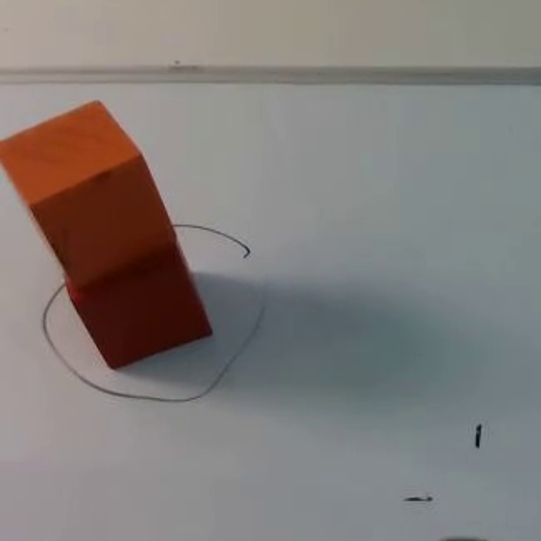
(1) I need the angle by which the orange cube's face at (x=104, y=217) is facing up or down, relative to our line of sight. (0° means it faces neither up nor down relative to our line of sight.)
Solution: 32° down
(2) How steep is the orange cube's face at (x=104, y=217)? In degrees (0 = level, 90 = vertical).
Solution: 87°
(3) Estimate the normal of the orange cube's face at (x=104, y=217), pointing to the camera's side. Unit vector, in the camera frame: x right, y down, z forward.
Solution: [0.36, 0.55, -0.76]
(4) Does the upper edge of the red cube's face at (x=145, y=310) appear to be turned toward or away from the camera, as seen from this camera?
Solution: toward the camera
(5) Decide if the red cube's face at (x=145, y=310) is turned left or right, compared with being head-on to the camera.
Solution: right
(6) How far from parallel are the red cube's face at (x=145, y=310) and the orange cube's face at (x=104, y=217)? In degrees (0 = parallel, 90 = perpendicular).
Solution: 4°
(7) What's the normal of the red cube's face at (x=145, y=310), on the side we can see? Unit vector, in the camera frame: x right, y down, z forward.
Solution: [0.32, 0.59, -0.74]
